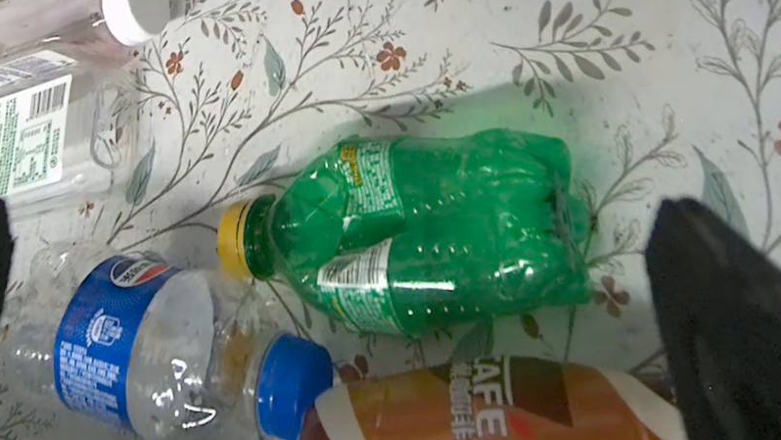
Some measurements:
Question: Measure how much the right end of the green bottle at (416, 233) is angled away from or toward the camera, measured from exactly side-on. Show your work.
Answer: Ends: right (591, 219); left (247, 247)
Axis, left to right (right, down, forward): [0.87, -0.08, -0.49]
Result: 29° toward the camera

